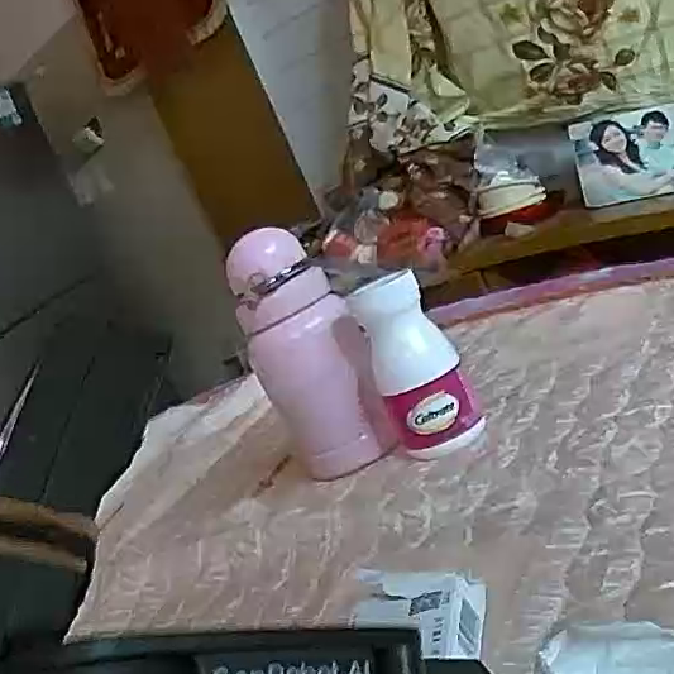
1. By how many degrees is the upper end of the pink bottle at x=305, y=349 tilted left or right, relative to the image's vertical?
left by 24 degrees
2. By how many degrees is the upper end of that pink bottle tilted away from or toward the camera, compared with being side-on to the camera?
toward the camera by 6 degrees
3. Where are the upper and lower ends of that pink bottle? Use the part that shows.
x=252, y=231 and x=360, y=468
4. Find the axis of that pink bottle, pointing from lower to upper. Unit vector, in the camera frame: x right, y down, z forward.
x=-0.41, y=-0.91, z=-0.10
